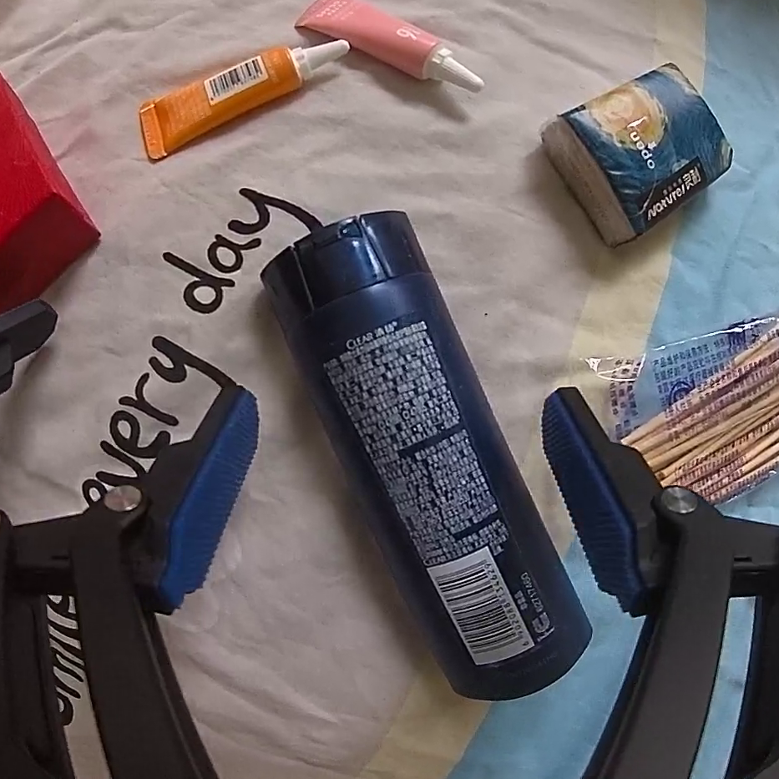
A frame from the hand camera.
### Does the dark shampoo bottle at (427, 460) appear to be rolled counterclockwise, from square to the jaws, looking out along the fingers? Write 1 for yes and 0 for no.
1

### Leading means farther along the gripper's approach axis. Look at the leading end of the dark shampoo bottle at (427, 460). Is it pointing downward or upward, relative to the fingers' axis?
Up

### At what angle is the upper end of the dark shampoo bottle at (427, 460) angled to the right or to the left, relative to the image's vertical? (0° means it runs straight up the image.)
Left by 25°

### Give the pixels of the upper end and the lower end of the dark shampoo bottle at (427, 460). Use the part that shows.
(322, 219) and (538, 692)

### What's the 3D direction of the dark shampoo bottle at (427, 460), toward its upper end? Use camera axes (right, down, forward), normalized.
[-0.40, -0.92, 0.02]

